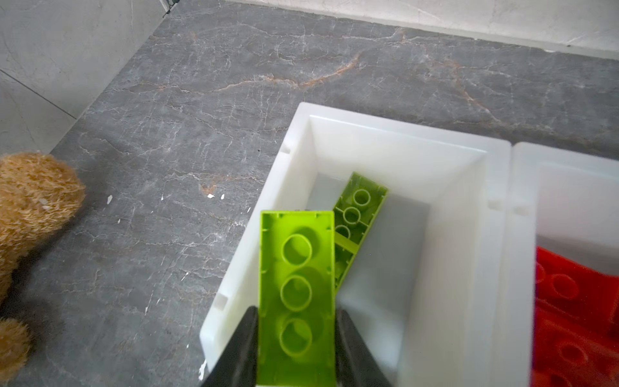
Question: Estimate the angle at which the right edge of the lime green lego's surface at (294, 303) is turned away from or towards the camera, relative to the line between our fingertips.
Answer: towards the camera by 4°

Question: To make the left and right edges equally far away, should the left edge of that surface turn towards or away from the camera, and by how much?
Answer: turn it towards the camera by 4°

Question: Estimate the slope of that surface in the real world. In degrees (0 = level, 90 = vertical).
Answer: 9°

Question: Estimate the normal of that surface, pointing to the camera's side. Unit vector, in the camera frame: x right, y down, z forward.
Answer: [-0.01, -0.29, -0.96]

